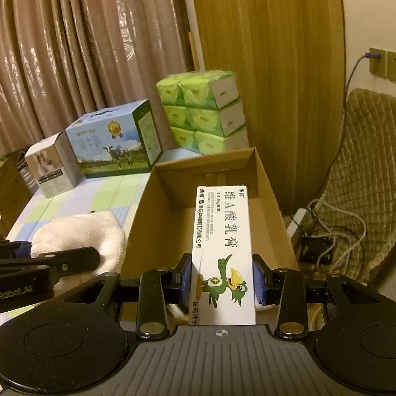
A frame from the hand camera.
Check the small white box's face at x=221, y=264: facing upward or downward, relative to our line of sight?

upward

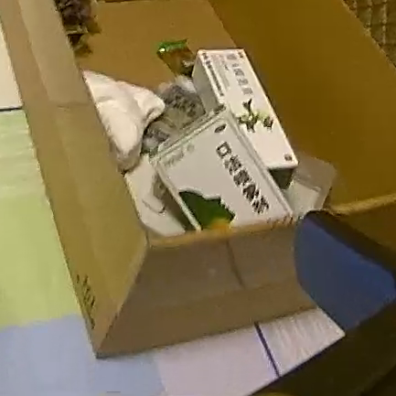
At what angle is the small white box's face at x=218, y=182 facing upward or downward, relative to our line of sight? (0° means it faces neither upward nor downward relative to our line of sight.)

downward by 14°

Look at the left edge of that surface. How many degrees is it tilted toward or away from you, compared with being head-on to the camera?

toward me by 4°

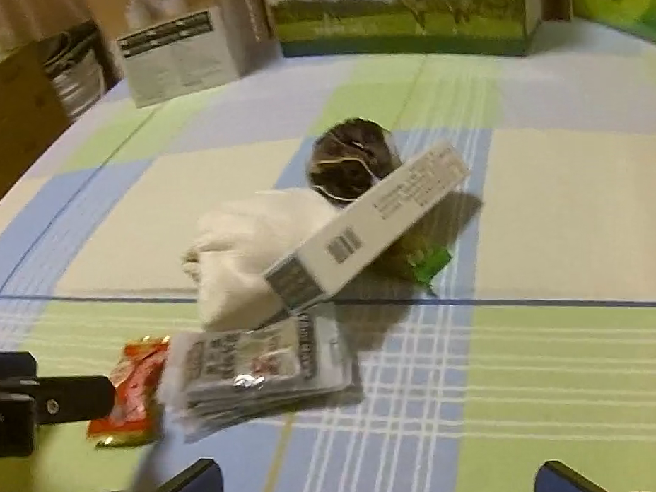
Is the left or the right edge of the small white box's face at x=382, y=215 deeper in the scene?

the right edge

